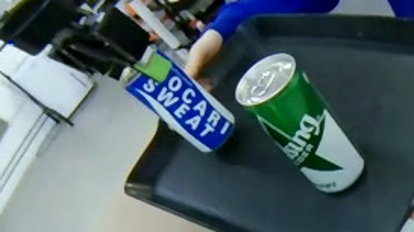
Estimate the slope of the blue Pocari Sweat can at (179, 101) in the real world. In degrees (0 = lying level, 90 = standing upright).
84 degrees
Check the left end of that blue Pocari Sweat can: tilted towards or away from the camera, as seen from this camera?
Towards the camera
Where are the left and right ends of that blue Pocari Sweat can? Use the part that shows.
(133, 62) and (225, 141)
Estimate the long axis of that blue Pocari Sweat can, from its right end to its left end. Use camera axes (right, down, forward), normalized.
[-0.61, -0.55, -0.57]
